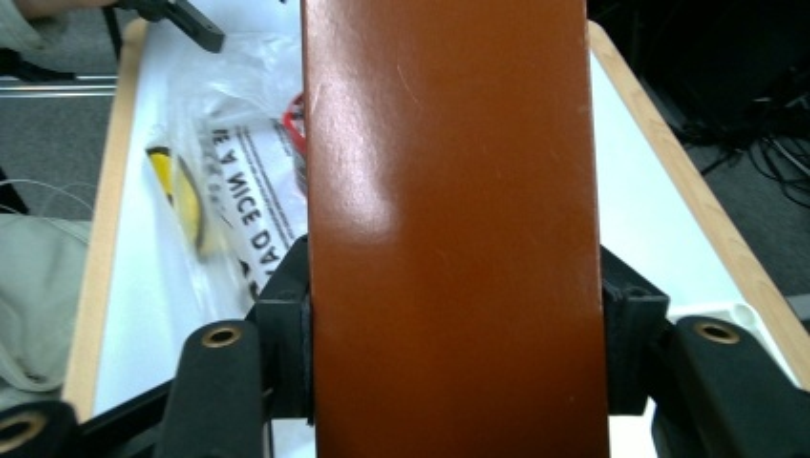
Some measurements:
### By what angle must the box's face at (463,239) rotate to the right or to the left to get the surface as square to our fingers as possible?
turn it 1° to the right

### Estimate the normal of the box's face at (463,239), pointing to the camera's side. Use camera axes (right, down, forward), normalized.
[0.00, -0.01, -1.00]

